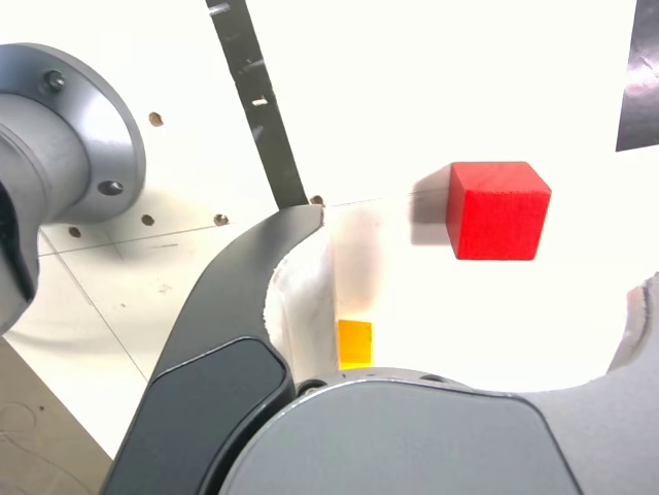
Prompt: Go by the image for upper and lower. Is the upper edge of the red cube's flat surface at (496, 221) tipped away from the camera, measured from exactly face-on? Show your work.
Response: Normal (right, down, forward): [-0.14, 0.51, -0.85]
Result: No

